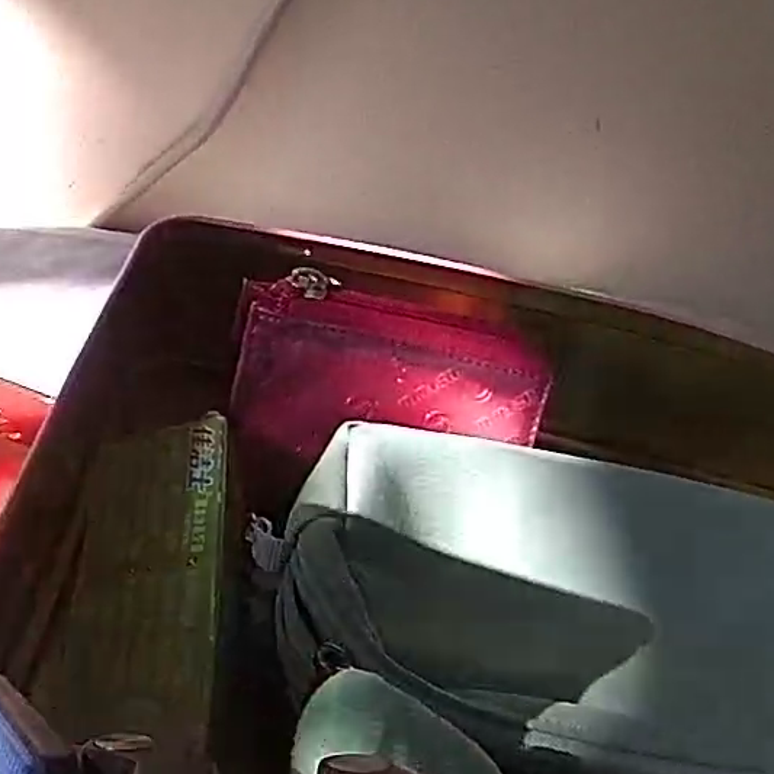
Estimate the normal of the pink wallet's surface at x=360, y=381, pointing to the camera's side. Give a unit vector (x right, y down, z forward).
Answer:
x=0.14, y=0.27, z=-0.95
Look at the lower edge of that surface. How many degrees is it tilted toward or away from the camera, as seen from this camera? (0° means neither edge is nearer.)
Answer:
away by 16°
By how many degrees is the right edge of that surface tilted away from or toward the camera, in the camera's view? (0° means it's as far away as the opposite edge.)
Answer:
away by 7°
